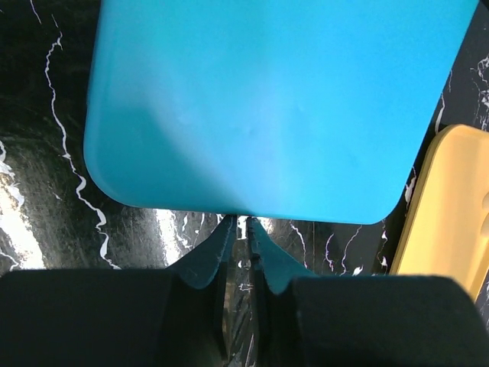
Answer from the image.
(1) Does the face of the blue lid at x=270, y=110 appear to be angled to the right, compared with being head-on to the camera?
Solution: Yes.
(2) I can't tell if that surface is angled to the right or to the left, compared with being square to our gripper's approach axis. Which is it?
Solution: To the right.
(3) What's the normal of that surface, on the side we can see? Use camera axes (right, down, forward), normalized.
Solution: (0.39, 0.27, -0.88)
